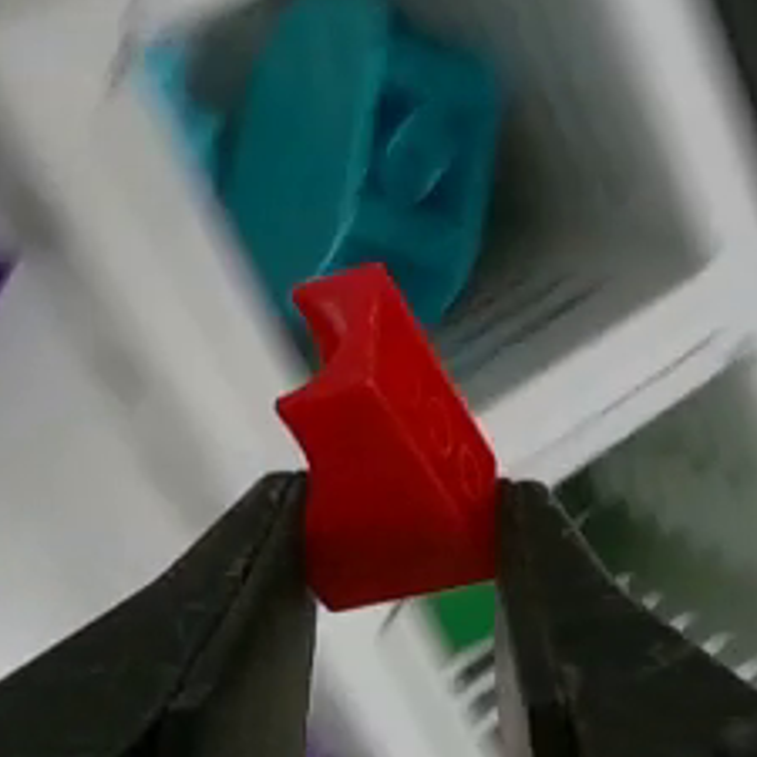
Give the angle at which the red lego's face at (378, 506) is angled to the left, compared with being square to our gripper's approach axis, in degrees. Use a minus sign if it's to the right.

3

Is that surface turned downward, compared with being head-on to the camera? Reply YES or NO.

YES

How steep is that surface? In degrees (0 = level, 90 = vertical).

30 degrees.

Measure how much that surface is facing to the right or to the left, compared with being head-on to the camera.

Left by 6 degrees.

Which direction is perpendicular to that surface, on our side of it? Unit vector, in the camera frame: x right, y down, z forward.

[-0.09, 0.37, -0.92]

